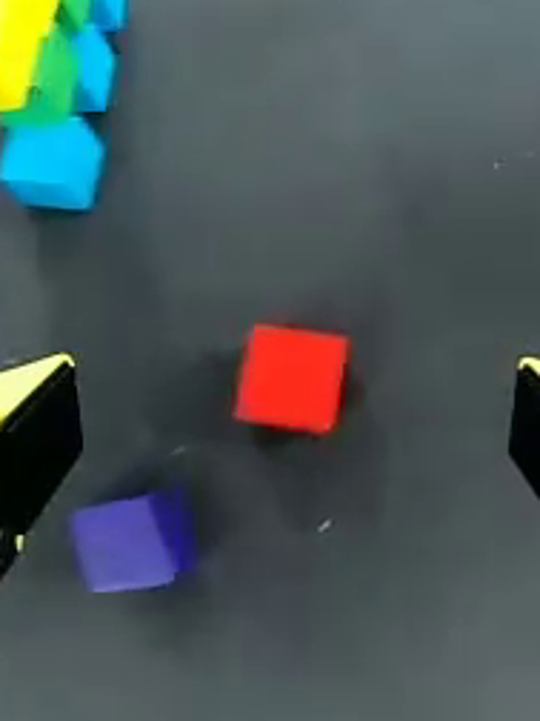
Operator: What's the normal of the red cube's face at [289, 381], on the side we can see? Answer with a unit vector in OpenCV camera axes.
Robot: x=-0.12, y=-0.12, z=-0.99
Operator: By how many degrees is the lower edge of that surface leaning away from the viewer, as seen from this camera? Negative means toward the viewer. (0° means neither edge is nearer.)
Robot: -5
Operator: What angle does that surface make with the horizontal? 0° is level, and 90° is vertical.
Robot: 1 degree.
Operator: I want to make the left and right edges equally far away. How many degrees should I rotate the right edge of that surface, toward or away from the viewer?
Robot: Turn it 5 degrees away from the viewer.
